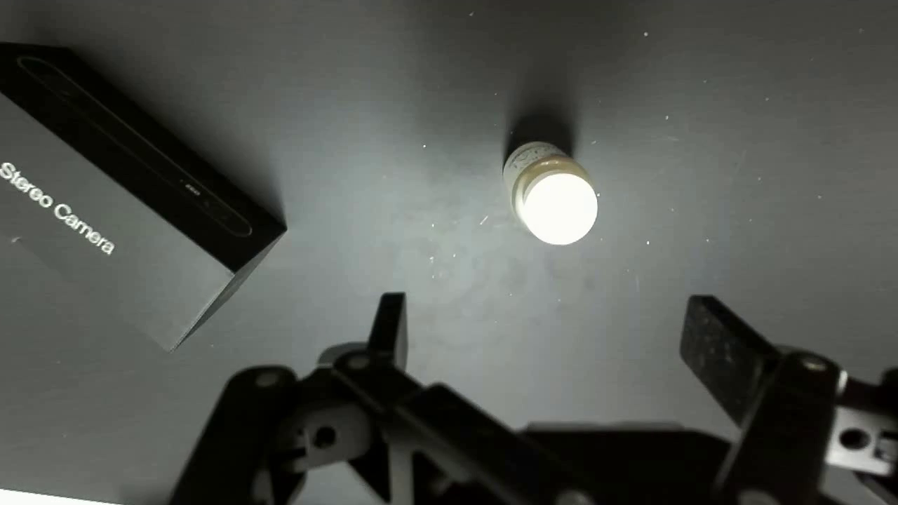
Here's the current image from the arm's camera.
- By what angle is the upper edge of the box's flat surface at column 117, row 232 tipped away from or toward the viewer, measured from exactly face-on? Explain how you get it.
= Normal (right, down, forward): [-0.03, 0.31, -0.95]
Result: 19° toward
